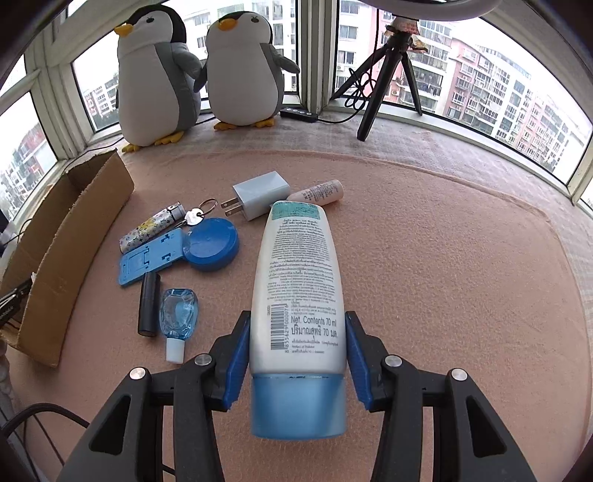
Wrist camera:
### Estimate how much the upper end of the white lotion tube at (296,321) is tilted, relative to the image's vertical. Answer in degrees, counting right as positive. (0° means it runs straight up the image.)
0

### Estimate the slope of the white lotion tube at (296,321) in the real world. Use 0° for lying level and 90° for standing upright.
1°

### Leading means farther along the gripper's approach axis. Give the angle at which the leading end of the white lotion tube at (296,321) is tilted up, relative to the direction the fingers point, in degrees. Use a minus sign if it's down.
41

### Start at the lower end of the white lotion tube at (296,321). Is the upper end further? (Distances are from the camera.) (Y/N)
Y

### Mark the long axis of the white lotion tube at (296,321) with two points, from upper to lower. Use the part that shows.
(296,200) and (297,440)

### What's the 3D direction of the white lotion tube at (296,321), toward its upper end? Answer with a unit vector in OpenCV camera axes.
x=0.00, y=-0.79, z=0.62

